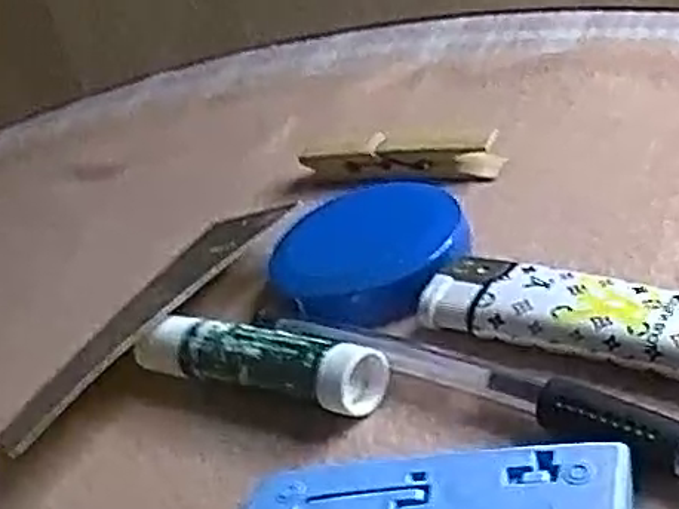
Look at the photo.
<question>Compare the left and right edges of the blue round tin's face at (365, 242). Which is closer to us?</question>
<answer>right</answer>
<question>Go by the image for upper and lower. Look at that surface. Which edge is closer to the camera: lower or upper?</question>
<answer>lower</answer>
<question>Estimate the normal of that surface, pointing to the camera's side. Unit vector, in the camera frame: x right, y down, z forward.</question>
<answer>x=-0.32, y=-0.76, z=-0.56</answer>
